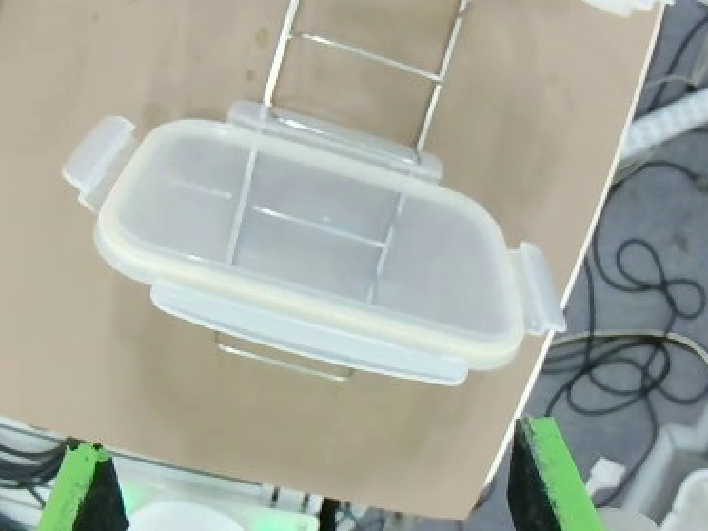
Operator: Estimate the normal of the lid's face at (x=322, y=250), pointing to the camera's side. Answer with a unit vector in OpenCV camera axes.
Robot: (0.29, -0.81, -0.51)
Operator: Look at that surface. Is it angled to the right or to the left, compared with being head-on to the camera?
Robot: right
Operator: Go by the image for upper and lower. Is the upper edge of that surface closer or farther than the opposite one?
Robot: farther
